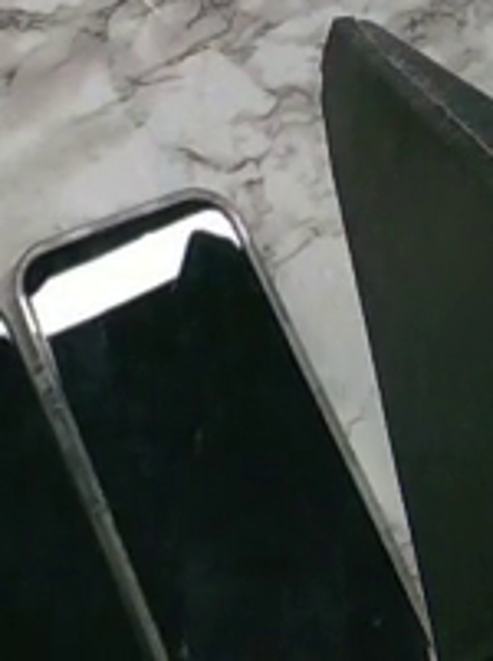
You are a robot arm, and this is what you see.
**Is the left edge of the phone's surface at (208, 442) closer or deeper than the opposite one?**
closer

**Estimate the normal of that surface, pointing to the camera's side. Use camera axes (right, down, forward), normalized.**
(0.35, -0.23, -0.91)

